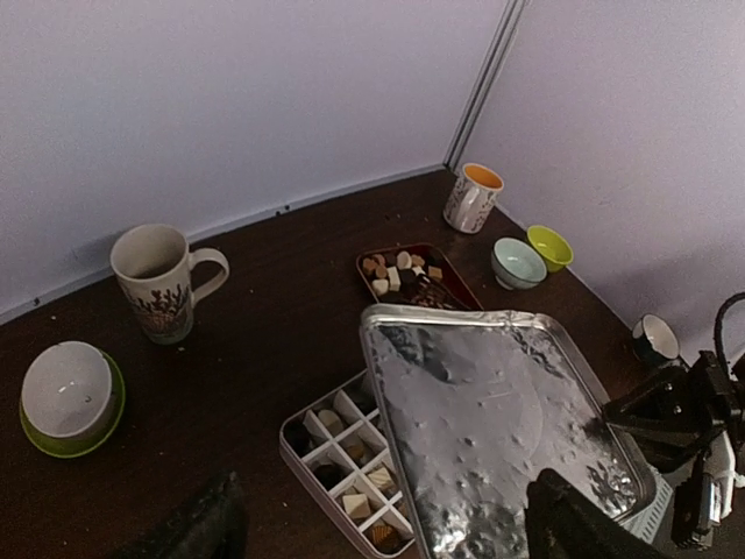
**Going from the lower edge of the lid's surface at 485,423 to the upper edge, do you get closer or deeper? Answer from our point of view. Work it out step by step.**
Normal (right, down, forward): x=0.32, y=-0.71, z=-0.63
Result: deeper

